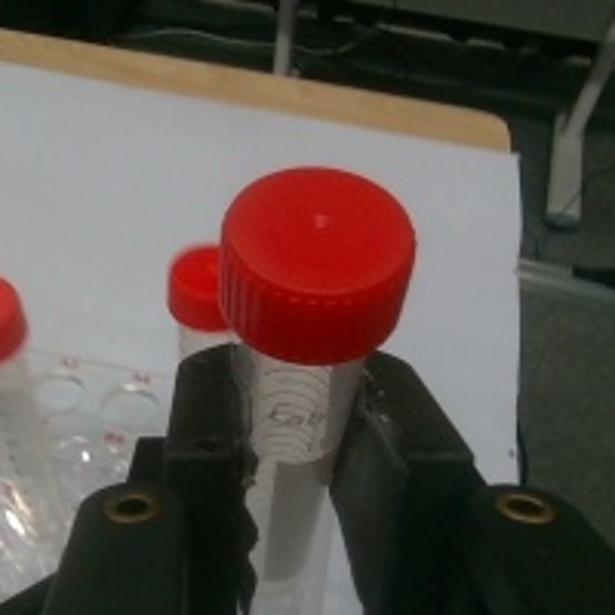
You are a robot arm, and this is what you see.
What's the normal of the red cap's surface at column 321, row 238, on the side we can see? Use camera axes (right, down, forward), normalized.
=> x=0.05, y=-0.62, z=-0.78
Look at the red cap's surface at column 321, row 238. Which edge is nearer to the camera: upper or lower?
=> Lower.
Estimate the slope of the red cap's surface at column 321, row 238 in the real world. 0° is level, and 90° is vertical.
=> 10°.
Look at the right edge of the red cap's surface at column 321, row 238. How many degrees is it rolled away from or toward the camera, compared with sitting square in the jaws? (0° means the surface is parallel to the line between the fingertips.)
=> Toward by 3°.
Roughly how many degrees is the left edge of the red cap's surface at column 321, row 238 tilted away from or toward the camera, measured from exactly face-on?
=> Toward by 5°.
